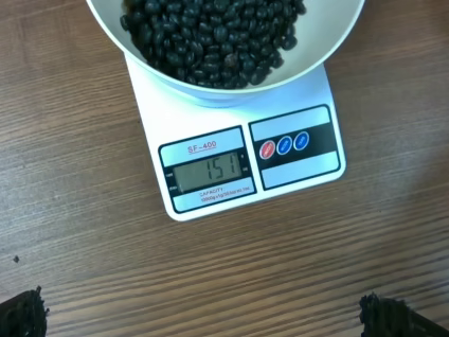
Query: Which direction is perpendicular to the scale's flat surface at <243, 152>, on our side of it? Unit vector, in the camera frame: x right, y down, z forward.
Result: [0.14, 0.03, -0.99]
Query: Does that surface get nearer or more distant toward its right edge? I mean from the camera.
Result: more distant
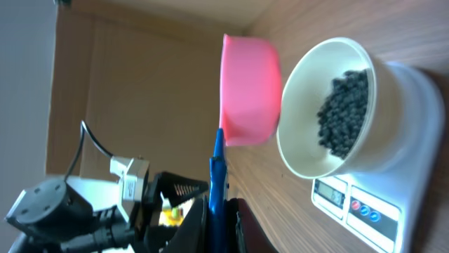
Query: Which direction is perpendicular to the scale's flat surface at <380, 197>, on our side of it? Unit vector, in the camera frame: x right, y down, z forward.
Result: [-0.97, -0.08, -0.25]
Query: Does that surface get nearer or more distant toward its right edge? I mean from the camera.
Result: nearer
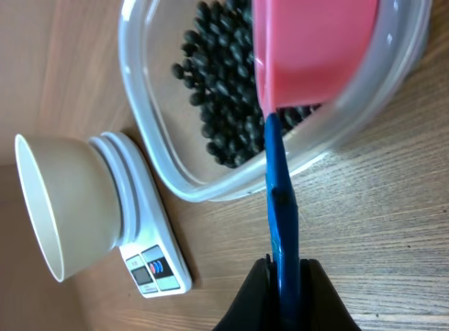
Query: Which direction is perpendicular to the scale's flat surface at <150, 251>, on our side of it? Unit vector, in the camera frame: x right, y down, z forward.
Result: [-0.75, 0.28, -0.59]
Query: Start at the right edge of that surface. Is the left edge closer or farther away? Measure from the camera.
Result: farther away
